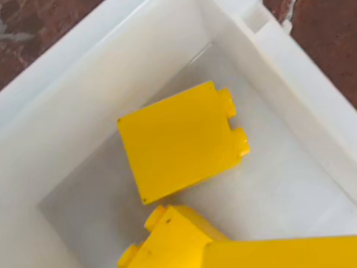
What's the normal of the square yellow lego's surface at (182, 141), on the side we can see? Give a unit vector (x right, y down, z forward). [-0.14, -0.07, -0.99]
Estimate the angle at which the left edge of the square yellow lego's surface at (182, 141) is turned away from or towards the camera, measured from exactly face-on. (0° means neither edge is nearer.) 7° away from the camera
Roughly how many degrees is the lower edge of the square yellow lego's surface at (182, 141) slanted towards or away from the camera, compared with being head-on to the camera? 3° towards the camera
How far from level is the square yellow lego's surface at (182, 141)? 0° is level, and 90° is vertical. 3°
